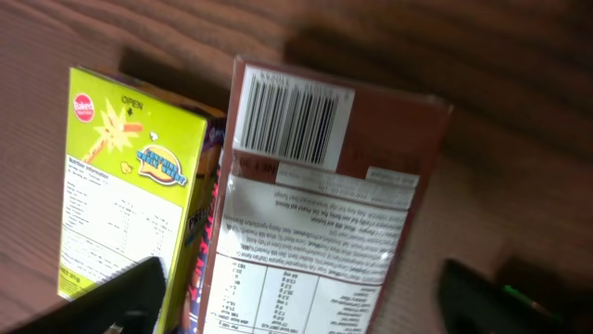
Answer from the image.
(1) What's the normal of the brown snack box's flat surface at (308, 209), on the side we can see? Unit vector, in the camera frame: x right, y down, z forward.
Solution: (-0.06, 0.26, -0.96)
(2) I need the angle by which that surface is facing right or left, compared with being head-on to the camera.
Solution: 2° left
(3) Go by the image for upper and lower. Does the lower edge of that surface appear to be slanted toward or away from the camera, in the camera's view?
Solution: away
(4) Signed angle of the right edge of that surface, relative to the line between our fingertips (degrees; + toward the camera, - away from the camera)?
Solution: 3
